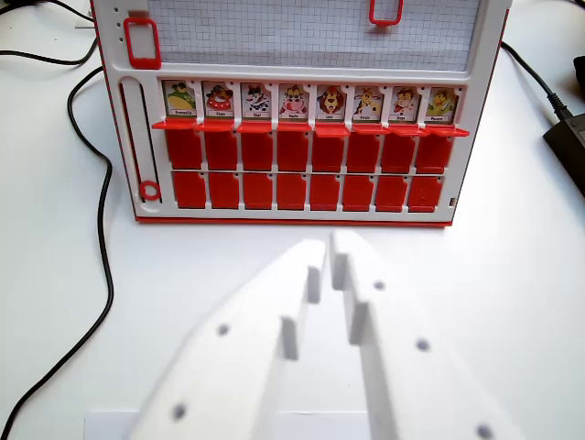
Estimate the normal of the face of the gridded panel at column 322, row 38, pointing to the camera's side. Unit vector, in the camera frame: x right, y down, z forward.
x=0.02, y=0.48, z=-0.88

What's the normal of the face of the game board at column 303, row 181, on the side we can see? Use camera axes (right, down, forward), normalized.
x=0.03, y=0.45, z=-0.89

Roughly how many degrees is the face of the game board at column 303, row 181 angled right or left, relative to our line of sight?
right by 4 degrees

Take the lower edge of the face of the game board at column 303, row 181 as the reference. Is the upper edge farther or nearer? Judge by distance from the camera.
nearer

